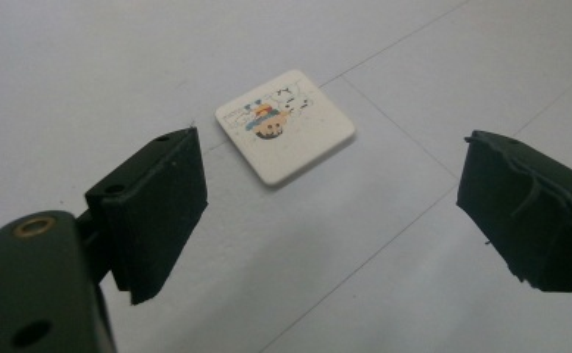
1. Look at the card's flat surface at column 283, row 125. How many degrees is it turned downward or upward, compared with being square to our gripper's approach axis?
45 degrees upward
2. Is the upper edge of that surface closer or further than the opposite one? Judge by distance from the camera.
further
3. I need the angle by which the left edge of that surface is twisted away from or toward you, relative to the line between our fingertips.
0 degrees
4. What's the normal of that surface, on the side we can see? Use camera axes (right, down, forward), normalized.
(-0.07, -0.47, -0.88)
